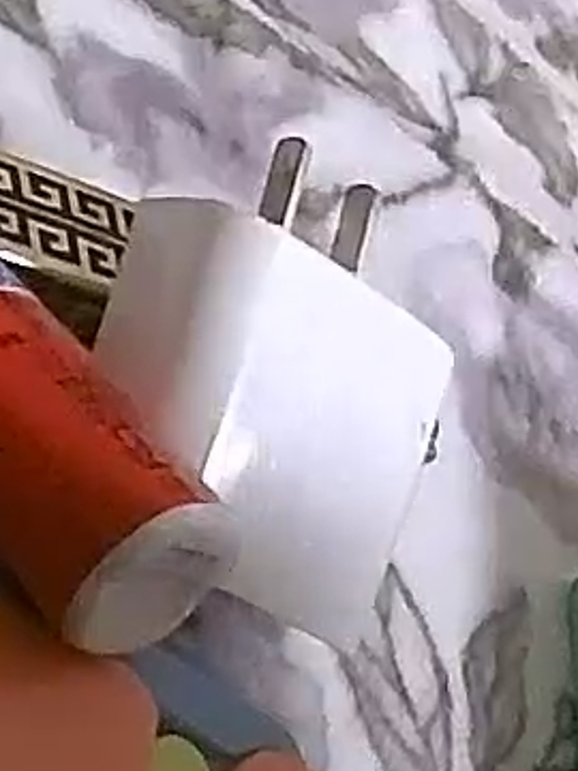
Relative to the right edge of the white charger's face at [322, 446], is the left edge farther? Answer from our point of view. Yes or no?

No.

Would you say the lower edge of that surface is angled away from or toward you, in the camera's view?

Away.

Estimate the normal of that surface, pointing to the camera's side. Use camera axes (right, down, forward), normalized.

(0.58, 0.11, -0.81)

